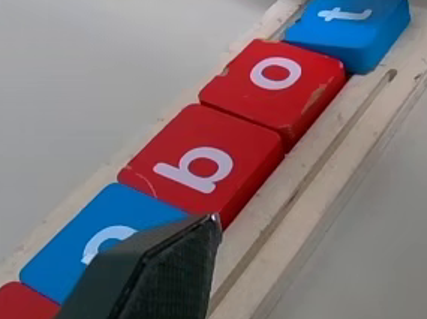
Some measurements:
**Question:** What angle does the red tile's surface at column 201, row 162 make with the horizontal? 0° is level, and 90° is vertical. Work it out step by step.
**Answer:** Normal (right, down, forward): (-0.16, -0.71, -0.69)
Up: (-0.22, -0.67, -0.71)
Result: 4 degrees

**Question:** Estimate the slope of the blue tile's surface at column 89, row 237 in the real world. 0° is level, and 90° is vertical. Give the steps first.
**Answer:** Normal (right, down, forward): (-0.22, -0.68, -0.70)
Up: (-0.22, -0.67, -0.71)
Result: 0 degrees

